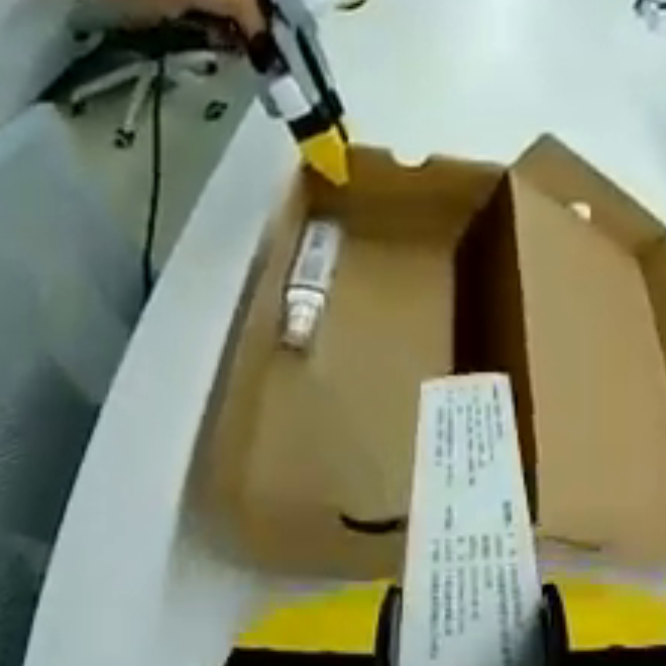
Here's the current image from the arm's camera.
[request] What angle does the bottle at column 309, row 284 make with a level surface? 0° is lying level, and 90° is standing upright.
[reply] 5°
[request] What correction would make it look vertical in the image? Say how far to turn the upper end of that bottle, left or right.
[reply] turn it 15° left
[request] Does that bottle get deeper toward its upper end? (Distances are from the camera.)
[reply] yes
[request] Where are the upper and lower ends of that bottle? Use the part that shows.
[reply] column 326, row 222 and column 293, row 347
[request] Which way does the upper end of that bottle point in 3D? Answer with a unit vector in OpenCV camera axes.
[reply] (0.17, -0.80, 0.58)
